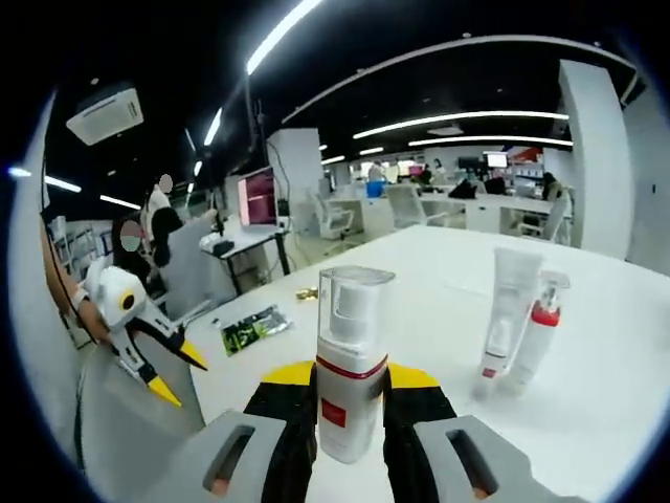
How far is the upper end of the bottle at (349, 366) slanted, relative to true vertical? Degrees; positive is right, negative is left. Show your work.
Ends: upper (354, 266); lower (343, 463)
Axis, lower to upper (right, down, forward): [0.04, -1.00, -0.02]
Up: [-0.14, -0.95, -0.29]
Result: 13
